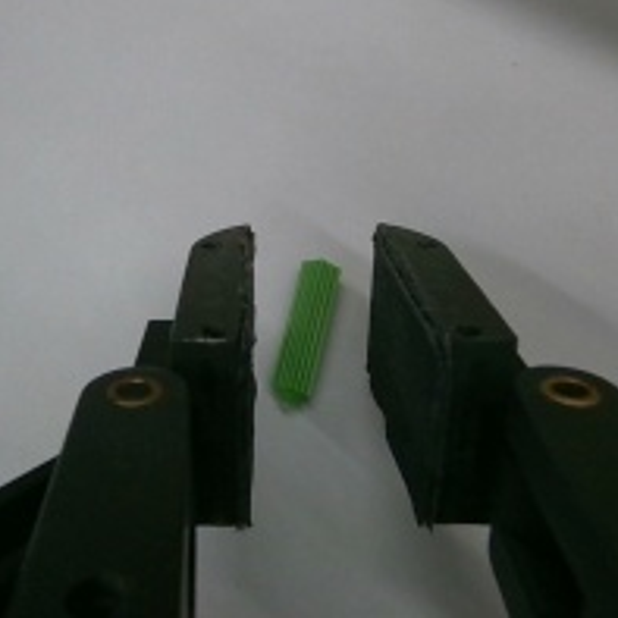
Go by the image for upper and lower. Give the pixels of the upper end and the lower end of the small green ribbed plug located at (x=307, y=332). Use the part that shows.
(x=324, y=259) and (x=289, y=406)
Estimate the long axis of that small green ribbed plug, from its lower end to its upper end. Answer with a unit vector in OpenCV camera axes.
[0.23, -0.91, 0.34]
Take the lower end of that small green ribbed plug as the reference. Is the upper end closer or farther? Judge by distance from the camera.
Farther
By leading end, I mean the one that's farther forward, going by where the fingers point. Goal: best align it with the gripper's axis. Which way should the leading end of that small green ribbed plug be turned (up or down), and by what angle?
Turn it 47° down
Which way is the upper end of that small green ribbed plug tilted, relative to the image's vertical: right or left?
Right
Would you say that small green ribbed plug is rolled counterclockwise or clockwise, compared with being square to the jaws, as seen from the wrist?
Clockwise
